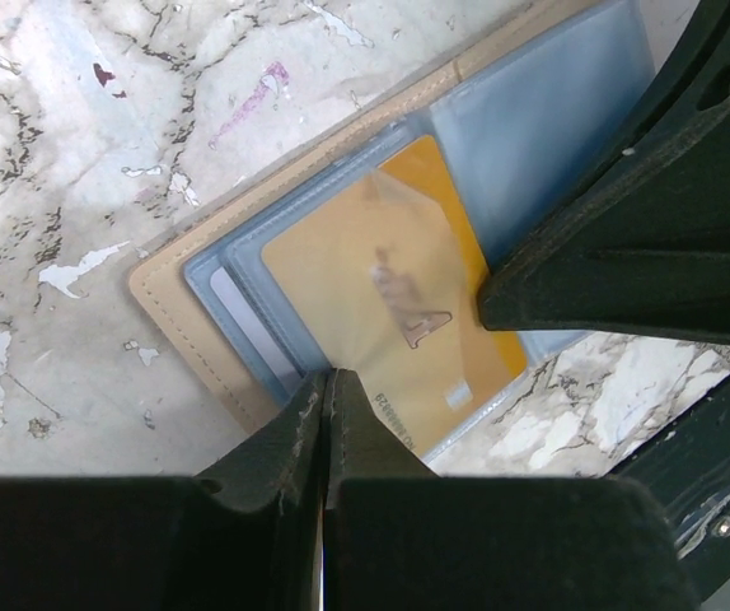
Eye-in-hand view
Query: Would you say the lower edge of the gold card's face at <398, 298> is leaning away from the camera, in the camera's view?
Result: yes
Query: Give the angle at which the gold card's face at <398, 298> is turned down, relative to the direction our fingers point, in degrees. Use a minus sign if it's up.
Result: -34
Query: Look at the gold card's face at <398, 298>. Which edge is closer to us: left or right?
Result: the left edge
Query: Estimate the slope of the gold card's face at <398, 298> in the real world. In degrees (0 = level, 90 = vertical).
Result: 1 degree
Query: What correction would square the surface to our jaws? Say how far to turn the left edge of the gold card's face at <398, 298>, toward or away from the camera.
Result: turn it 22 degrees away from the camera
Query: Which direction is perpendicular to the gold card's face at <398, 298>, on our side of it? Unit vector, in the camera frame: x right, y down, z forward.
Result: x=0.39, y=0.25, z=-0.88
